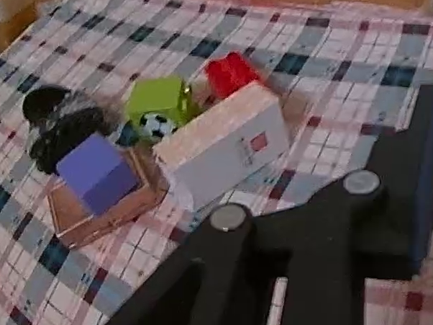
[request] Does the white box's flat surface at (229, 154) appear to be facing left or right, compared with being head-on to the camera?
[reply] right
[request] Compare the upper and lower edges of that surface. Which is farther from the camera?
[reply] lower
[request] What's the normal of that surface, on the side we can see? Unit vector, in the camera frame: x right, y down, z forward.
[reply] x=0.51, y=0.54, z=-0.67
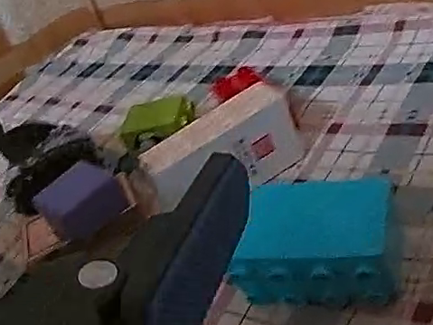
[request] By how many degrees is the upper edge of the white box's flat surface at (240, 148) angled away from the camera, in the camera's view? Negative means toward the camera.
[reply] -25
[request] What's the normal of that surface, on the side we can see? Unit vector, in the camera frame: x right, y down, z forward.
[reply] x=0.42, y=0.40, z=-0.81
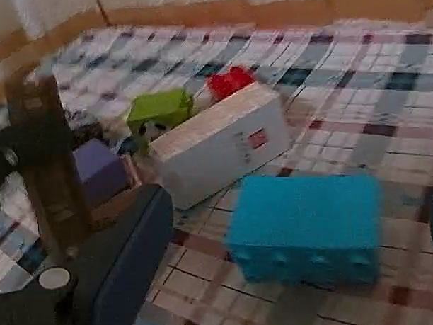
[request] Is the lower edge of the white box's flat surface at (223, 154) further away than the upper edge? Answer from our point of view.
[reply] yes
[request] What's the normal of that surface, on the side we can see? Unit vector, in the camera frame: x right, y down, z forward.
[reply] x=0.46, y=0.47, z=-0.75
